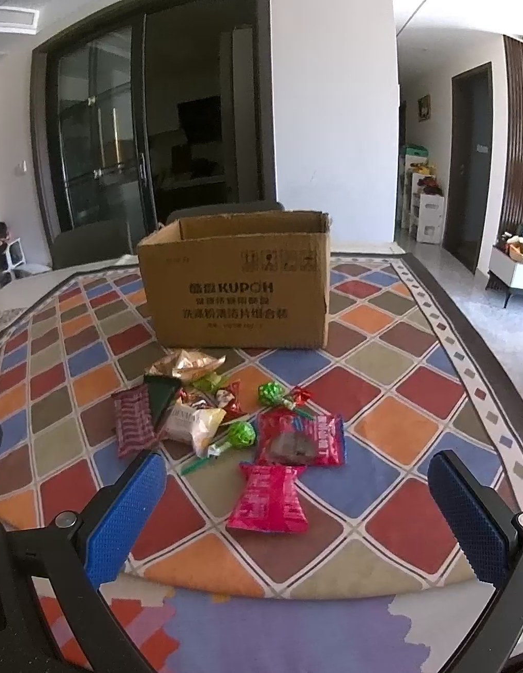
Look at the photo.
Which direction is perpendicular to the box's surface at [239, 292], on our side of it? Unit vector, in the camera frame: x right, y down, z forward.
(-0.16, 0.56, -0.82)
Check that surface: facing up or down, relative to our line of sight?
Down
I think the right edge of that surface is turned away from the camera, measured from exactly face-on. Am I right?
No
